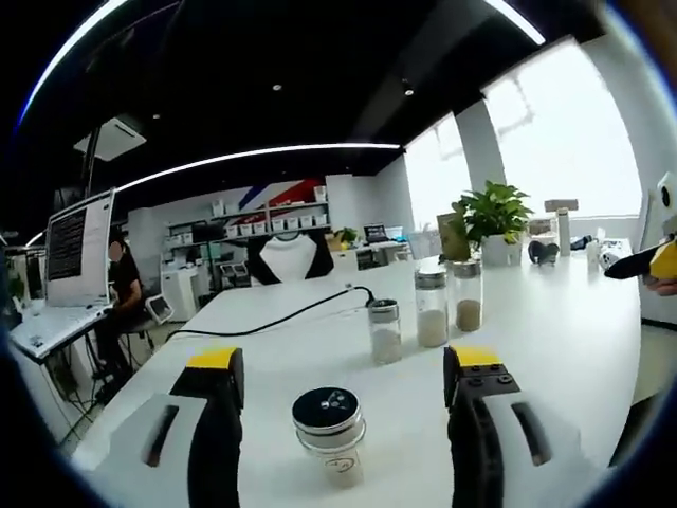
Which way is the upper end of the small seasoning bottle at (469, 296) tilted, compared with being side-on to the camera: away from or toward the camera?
Toward the camera
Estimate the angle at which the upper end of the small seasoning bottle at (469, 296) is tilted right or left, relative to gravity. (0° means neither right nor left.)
3° left
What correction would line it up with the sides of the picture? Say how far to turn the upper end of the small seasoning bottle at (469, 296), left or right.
Turn it 2° right
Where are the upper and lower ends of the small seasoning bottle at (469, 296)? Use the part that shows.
(466, 260) and (469, 331)
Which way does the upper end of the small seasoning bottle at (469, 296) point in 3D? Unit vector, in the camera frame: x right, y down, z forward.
(-0.17, -0.98, -0.07)
